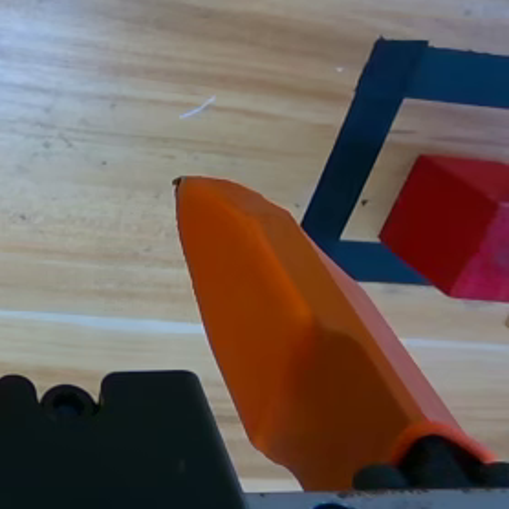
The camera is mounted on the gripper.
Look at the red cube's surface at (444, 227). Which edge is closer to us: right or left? Right.
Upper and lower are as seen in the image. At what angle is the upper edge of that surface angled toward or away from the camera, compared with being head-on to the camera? Away by 5°.
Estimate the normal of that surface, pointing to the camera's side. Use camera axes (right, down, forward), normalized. [-0.83, -0.05, -0.55]
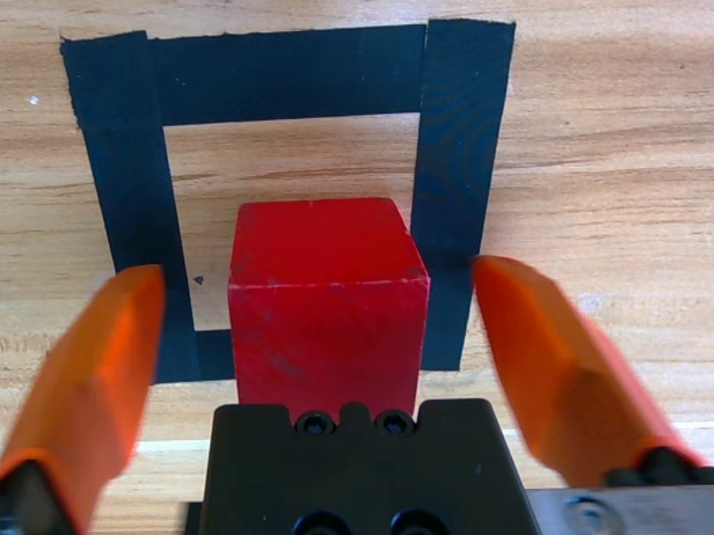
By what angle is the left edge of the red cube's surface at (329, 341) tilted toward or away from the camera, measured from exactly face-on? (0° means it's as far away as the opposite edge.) Toward by 5°.
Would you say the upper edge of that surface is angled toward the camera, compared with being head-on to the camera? Yes.
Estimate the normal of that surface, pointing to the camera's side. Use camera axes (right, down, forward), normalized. [0.11, 0.53, -0.84]
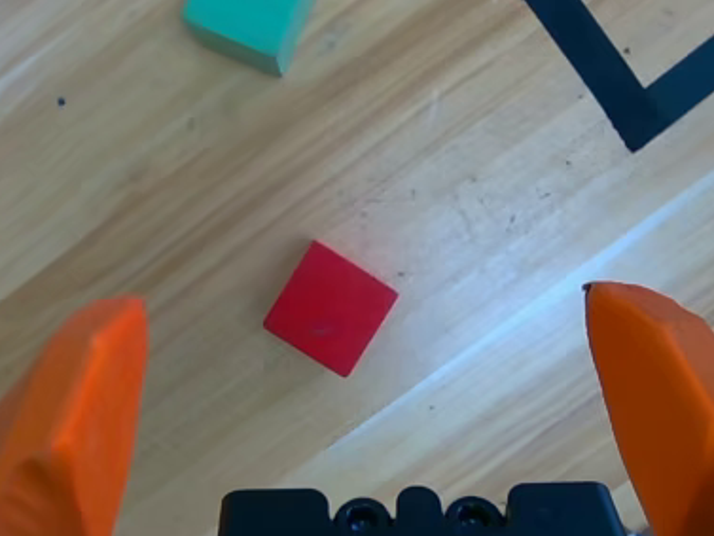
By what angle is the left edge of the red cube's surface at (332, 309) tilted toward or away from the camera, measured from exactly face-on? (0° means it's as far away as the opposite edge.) 0°.
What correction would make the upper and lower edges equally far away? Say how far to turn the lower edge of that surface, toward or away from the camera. Turn it toward the camera by 6°.
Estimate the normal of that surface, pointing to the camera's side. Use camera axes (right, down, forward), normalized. [0.04, 0.05, -1.00]
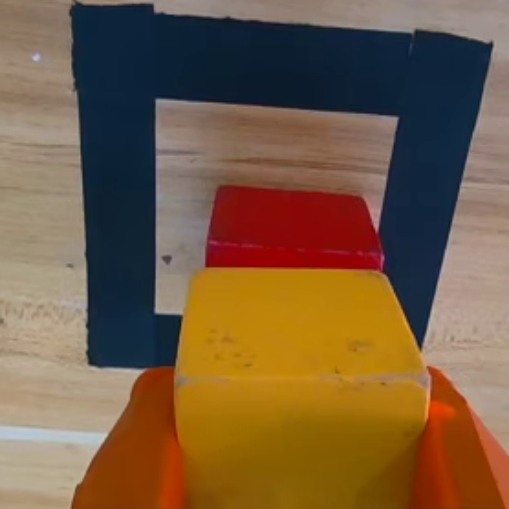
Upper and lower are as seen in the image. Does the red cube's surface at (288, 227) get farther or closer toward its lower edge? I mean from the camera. Closer.
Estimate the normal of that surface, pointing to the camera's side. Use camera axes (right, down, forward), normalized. [0.06, -0.92, -0.38]
